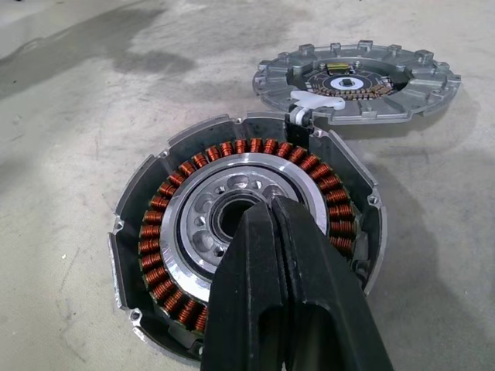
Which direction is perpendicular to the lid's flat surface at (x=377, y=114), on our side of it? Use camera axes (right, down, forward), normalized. (-0.11, -0.68, -0.72)
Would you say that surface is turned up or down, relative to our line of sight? up
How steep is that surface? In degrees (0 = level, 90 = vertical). 10°
